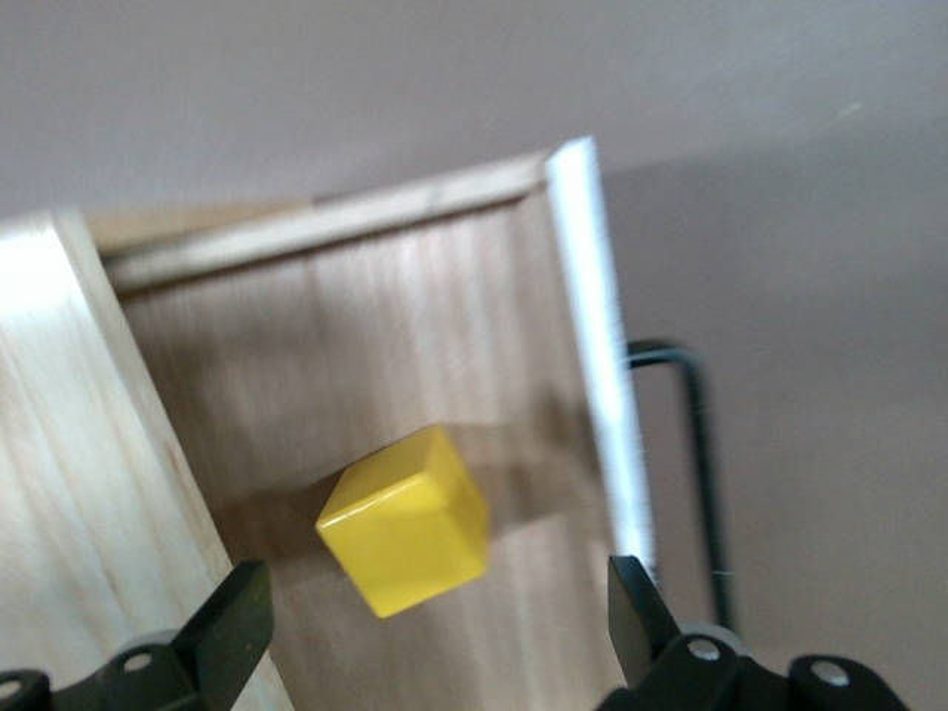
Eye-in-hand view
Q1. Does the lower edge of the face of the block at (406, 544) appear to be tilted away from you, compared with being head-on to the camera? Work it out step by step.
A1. Normal (right, down, forward): (-0.06, 0.30, -0.95)
Result: yep

